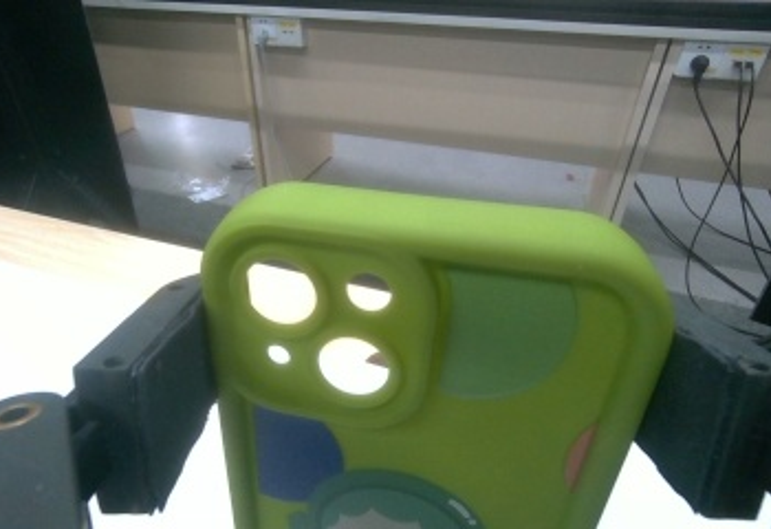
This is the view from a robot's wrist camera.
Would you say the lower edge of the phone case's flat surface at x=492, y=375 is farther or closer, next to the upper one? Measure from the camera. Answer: Farther.
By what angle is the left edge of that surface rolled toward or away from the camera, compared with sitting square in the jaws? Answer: 9 degrees away from the camera.
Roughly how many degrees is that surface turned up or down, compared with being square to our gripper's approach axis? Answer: 4 degrees down.
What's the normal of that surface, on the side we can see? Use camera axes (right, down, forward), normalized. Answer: x=-0.11, y=0.35, z=-0.93
